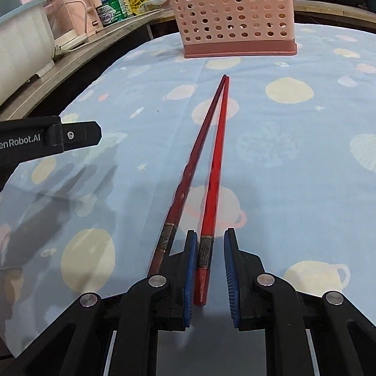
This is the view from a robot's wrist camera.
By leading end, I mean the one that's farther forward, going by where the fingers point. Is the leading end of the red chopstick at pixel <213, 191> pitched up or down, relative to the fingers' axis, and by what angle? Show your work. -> Ends: upper <227, 76>; lower <198, 305>
Axis, lower to upper (right, down, forward): x=0.17, y=-0.80, z=0.57
Fingers: x=0.10, y=-0.28, z=0.95
Result: up by 38°
